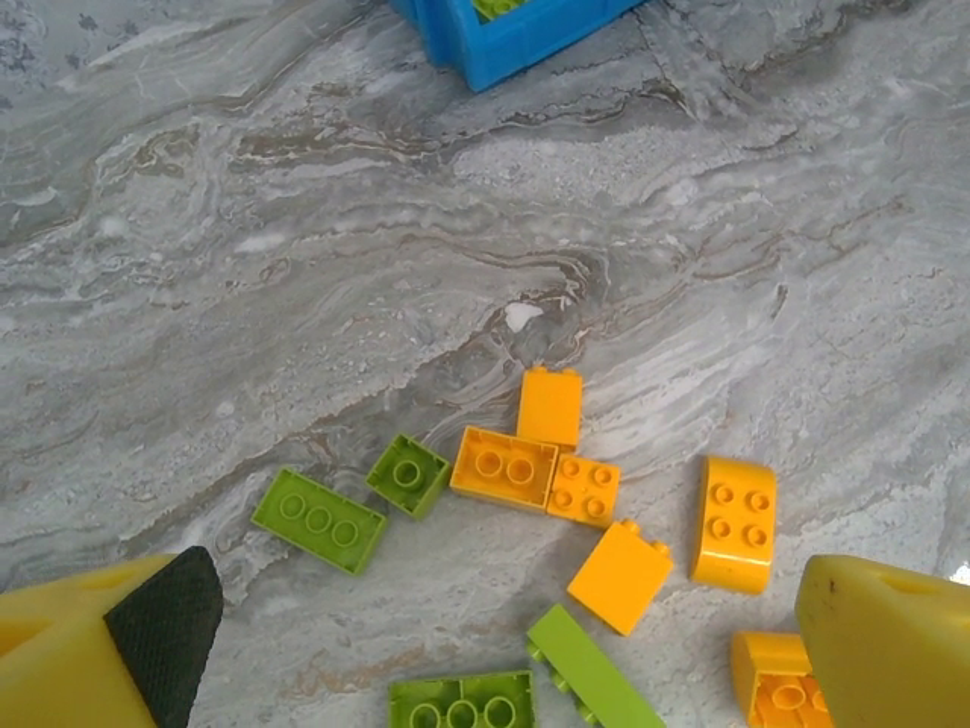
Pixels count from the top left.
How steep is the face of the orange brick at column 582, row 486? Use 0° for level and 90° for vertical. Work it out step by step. Normal (right, down, forward): x=-0.01, y=-0.34, z=-0.94
Up: x=-0.09, y=-0.40, z=-0.91
Result: 6°
